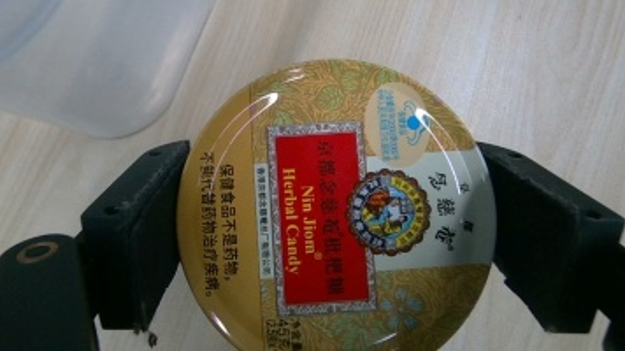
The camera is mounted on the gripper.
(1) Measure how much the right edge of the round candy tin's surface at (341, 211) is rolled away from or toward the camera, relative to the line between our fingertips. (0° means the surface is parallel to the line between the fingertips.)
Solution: 0°.
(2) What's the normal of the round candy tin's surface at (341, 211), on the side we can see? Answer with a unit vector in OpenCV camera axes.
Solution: x=0.04, y=-0.01, z=-1.00
